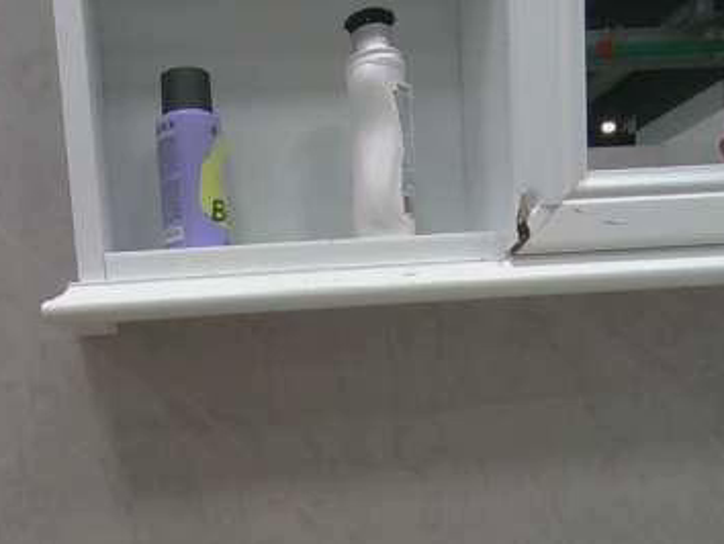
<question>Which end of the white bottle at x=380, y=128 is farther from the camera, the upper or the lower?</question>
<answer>the upper end</answer>
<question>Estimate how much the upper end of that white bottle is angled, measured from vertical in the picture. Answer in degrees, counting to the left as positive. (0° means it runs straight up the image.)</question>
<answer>3</answer>
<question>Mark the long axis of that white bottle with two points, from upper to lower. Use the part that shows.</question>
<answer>x=373, y=7 and x=385, y=236</answer>
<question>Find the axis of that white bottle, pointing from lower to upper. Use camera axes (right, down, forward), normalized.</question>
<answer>[-0.07, -0.98, 0.20]</answer>
